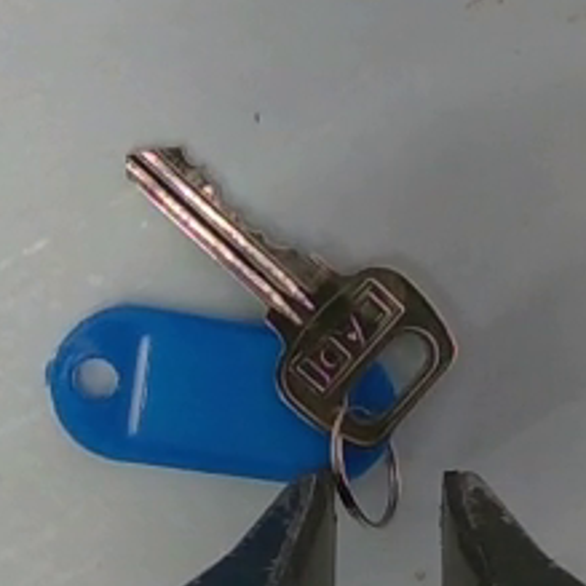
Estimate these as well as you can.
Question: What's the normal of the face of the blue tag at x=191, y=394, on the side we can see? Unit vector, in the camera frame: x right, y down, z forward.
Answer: (0.07, 0.05, -1.00)

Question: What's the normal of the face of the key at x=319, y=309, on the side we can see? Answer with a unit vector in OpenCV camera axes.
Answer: (0.10, -0.08, -0.99)

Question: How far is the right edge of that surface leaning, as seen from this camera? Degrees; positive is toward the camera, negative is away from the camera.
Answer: -7

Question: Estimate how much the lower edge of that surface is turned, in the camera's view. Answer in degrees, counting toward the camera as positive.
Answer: 3

